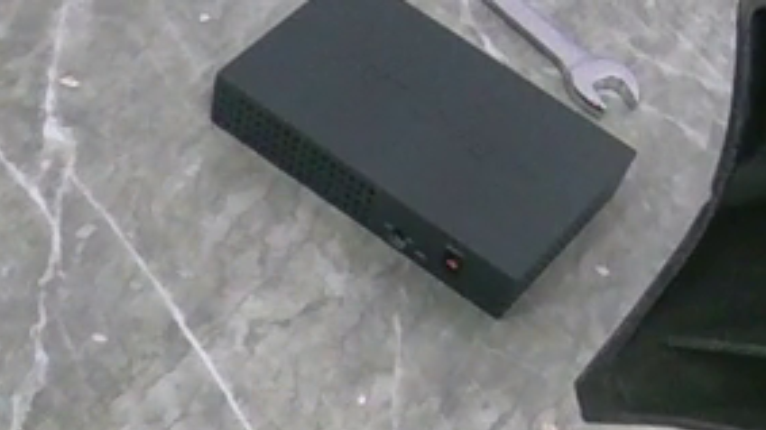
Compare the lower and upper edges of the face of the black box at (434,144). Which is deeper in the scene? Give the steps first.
Normal (right, down, forward): (0.21, -0.67, -0.71)
Result: The upper edge.

